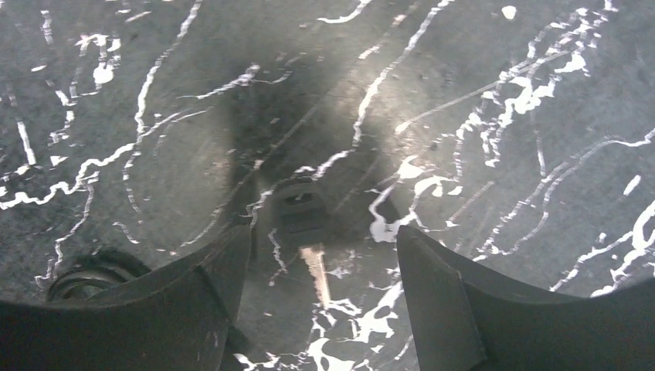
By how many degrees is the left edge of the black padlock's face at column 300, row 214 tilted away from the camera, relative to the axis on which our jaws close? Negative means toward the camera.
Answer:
-2
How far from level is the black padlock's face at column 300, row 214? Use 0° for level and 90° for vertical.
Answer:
0°
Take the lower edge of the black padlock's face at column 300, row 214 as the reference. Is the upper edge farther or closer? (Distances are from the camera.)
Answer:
closer
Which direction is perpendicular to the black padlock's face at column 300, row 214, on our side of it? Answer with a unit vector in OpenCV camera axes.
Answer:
(0.05, 0.28, -0.96)
